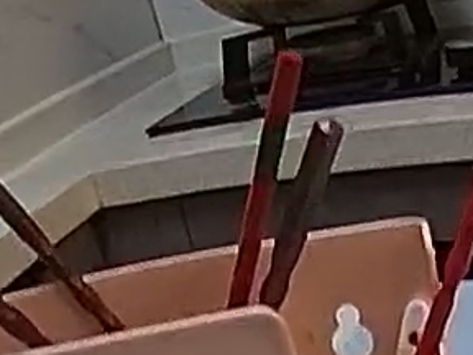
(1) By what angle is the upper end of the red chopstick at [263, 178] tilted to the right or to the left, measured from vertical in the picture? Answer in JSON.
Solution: {"direction": "right", "degrees": 12}
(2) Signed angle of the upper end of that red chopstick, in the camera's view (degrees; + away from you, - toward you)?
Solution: -15
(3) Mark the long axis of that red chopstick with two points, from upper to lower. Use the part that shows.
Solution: [292, 49] and [236, 308]
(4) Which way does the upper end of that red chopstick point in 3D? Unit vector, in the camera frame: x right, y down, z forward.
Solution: [0.18, -0.95, -0.26]
